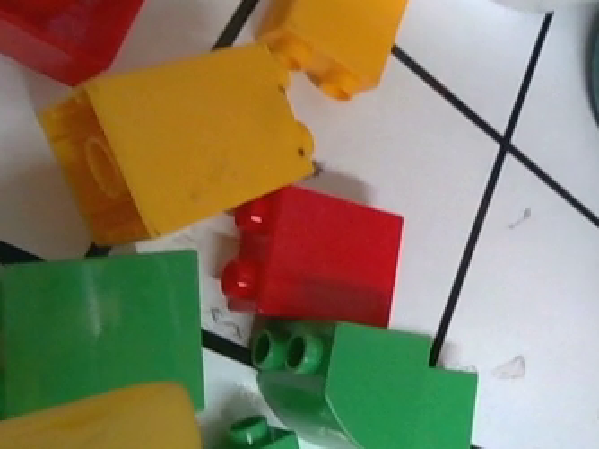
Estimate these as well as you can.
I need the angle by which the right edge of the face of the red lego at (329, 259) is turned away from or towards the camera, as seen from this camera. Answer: Away by 32 degrees
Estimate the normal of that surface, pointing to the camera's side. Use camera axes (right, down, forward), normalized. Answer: x=0.50, y=-0.07, z=-0.86
